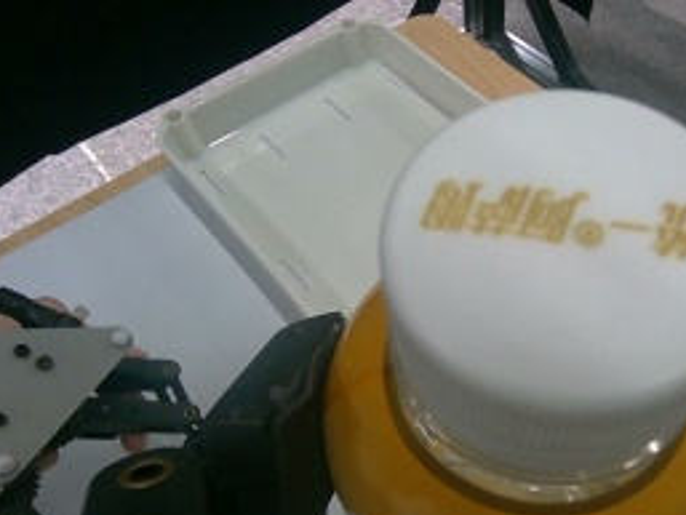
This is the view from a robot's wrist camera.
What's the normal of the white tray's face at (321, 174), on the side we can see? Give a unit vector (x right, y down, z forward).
(-0.19, -0.56, -0.80)
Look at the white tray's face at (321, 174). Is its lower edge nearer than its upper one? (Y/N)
Y
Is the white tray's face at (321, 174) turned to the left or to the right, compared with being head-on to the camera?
To the left
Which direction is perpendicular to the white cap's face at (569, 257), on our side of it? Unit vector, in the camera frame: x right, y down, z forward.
(-0.21, -0.47, -0.85)
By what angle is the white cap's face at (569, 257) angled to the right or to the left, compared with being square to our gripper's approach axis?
To the left by 2°
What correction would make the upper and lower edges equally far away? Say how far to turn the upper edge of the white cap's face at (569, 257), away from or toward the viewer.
Turn it toward the viewer by 29°
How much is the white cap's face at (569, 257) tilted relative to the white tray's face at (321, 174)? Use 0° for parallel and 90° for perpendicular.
6°
